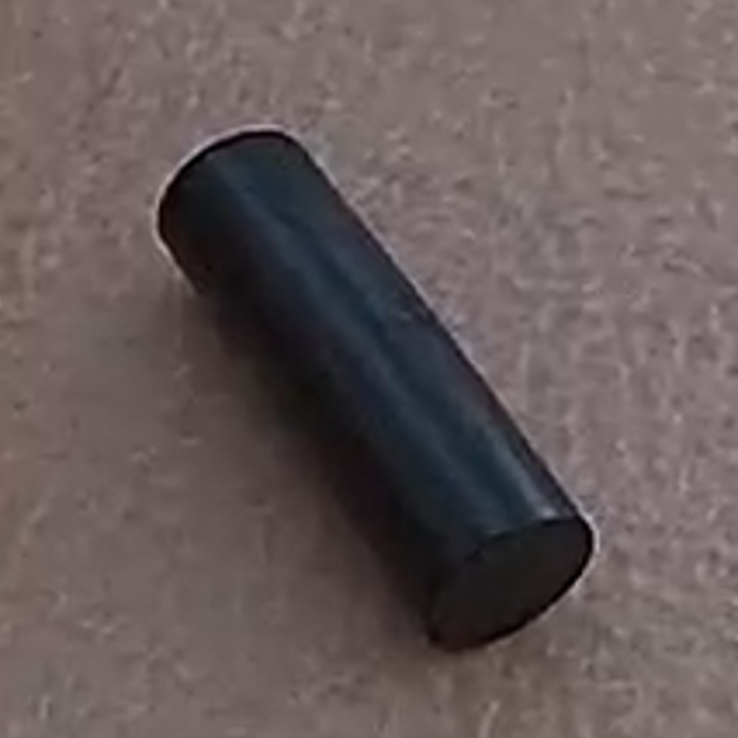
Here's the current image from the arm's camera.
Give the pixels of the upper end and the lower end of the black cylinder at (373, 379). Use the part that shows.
(203, 149) and (538, 613)

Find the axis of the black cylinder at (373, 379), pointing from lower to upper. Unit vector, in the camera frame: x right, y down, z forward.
[-0.48, -0.68, 0.55]

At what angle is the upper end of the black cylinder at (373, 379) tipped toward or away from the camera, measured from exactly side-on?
34° away from the camera.

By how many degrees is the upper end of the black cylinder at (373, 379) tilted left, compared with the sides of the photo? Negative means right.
36

